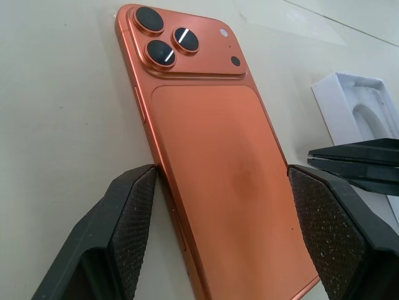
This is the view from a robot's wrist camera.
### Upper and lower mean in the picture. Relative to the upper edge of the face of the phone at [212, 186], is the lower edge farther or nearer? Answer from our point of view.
Nearer

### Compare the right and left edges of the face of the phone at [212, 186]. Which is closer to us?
Left

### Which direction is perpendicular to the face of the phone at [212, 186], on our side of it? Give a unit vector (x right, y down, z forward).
[0.53, -0.33, -0.78]

